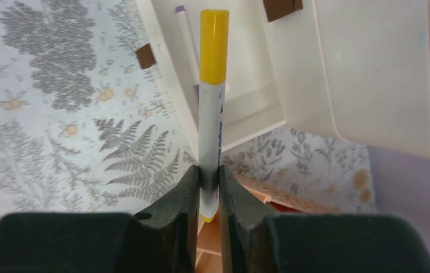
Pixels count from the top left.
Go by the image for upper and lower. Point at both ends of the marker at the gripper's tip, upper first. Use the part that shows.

214,9 and 207,222

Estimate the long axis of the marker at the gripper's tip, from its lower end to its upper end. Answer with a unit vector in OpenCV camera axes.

[0.04, -0.87, -0.49]

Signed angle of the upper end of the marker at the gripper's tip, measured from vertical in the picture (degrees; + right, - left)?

2

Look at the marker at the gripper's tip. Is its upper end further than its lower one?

no

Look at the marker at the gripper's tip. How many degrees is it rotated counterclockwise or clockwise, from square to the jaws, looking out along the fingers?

2 deg clockwise

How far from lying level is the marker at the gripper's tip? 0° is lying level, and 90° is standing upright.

19 deg

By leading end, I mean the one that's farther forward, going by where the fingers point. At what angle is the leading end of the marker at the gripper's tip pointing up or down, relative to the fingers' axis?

70 deg up

